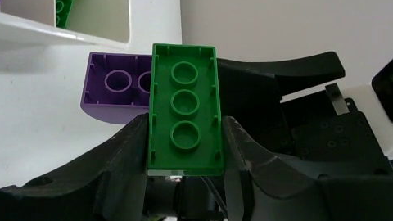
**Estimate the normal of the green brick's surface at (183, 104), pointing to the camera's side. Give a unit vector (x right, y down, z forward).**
(0.12, -0.49, -0.86)

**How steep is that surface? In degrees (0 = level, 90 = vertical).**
68°

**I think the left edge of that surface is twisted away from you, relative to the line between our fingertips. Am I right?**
no

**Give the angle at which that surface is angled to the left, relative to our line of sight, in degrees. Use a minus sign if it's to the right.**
-6

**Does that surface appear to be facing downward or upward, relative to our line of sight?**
up

